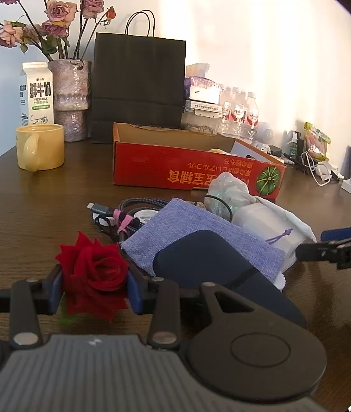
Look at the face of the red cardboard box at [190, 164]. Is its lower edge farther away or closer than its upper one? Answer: Farther away
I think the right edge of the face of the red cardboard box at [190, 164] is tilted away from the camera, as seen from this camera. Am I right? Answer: Yes
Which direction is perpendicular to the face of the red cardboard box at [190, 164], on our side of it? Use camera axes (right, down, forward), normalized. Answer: [0.21, 0.51, -0.83]
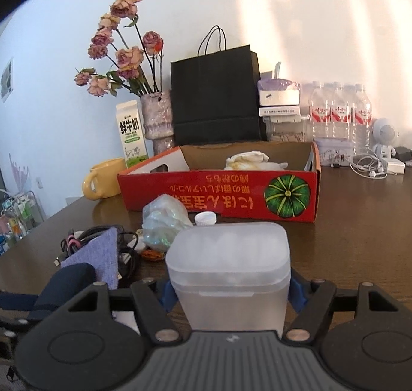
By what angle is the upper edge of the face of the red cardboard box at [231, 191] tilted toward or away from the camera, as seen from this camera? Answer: 26° toward
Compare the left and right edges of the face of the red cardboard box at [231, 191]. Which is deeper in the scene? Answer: Left
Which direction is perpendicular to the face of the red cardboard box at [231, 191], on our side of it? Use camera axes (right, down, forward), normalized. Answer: [-0.40, 0.43, -0.81]
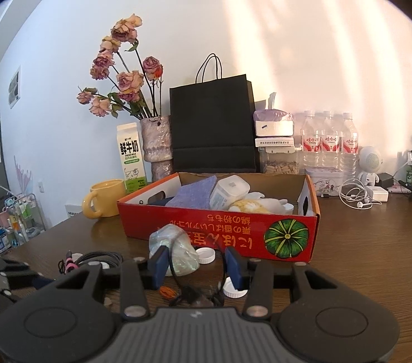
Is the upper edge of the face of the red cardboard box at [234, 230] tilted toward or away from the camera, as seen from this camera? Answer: Toward
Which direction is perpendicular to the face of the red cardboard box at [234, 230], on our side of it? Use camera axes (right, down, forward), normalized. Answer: [-0.38, 0.30, -0.87]
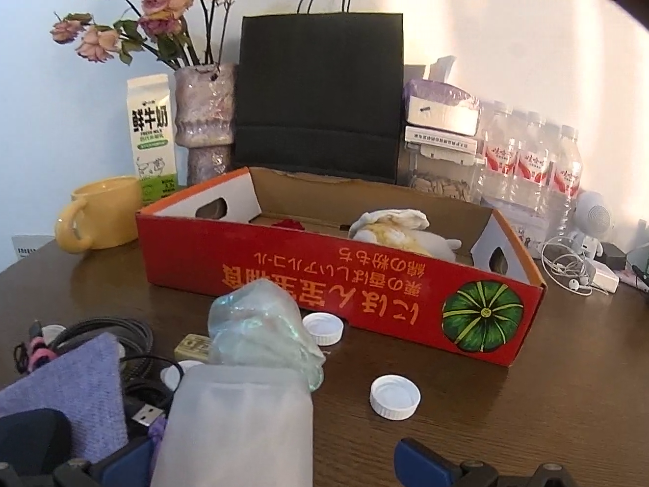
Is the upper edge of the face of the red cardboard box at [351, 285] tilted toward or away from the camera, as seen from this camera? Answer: Toward
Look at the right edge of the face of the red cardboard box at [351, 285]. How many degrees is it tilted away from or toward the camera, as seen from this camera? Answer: 14° toward
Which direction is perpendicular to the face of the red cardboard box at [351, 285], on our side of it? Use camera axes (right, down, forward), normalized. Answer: [-0.27, 0.37, -0.89]
